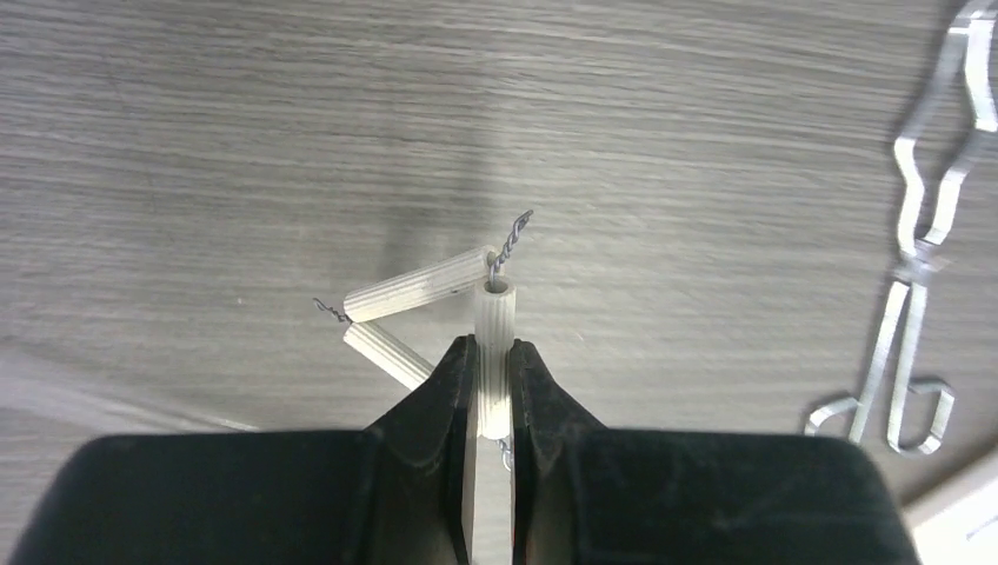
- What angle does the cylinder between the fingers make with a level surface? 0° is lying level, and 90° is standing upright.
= 29°
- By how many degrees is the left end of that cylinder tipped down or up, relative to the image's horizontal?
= Down by 19°
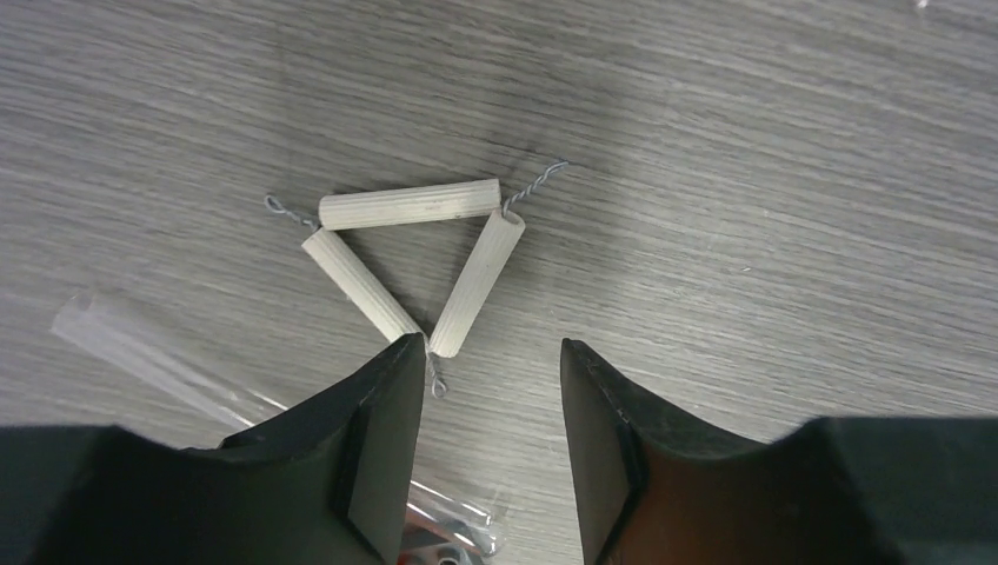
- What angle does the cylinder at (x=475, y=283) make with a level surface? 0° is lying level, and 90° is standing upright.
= 4°
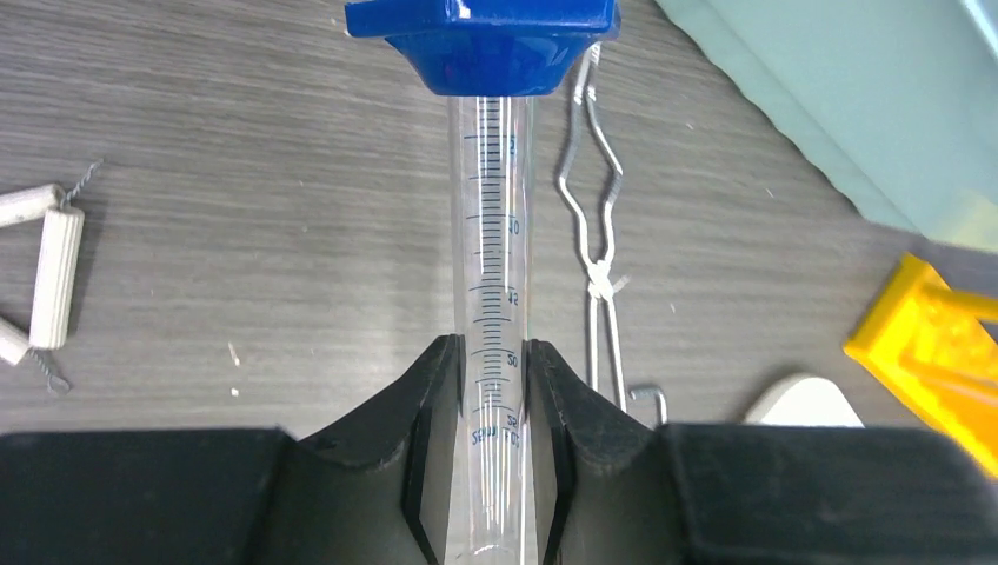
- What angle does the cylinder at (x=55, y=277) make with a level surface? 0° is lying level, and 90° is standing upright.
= 6°
